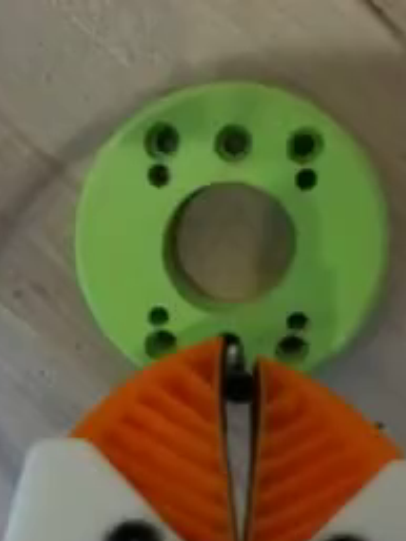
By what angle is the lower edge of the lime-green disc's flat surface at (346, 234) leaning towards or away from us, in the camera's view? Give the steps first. Normal (right, down, forward): x=-0.06, y=0.16, z=-0.99
Result: 7° away
